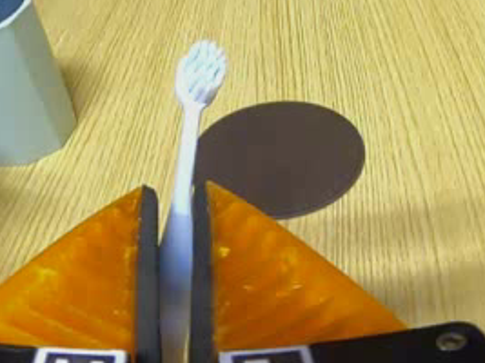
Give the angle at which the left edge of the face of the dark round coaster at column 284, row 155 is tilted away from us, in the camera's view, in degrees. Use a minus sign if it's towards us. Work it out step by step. Normal (right, down, forward): x=-0.14, y=-0.59, z=-0.80
Result: 7
